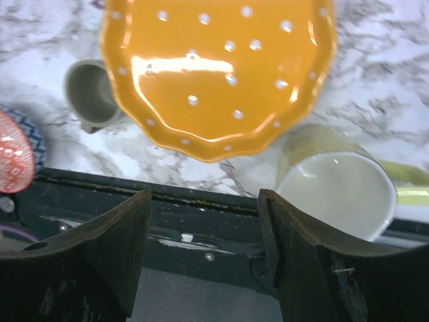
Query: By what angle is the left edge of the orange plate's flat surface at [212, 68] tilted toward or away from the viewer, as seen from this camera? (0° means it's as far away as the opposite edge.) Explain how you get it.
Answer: Normal (right, down, forward): x=-0.23, y=0.26, z=-0.94
Result: 14 degrees away from the viewer
